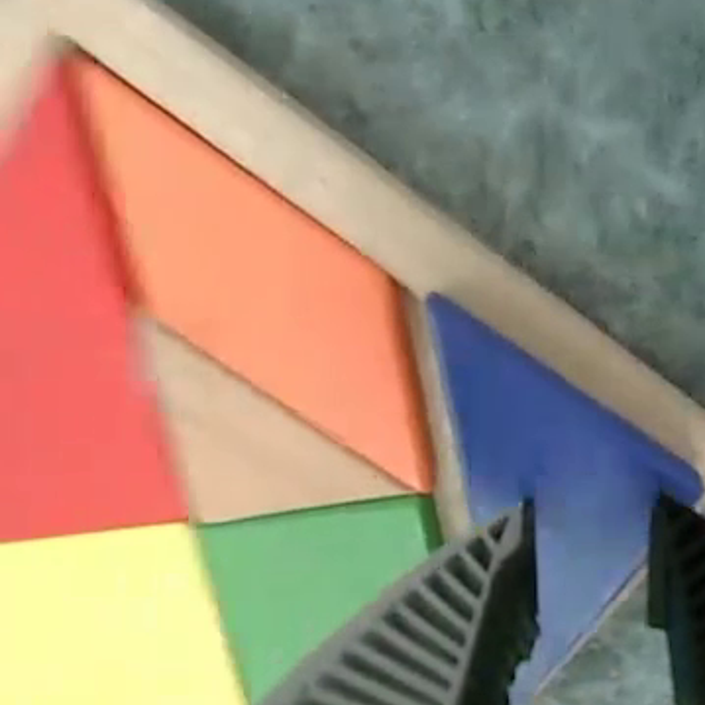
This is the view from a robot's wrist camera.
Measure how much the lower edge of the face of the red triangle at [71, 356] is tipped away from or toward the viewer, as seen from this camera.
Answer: away from the viewer by 18°
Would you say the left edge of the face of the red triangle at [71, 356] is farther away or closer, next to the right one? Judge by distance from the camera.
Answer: farther away
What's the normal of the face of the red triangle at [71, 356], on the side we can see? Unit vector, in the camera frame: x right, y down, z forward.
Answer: (-0.28, 0.25, -0.93)
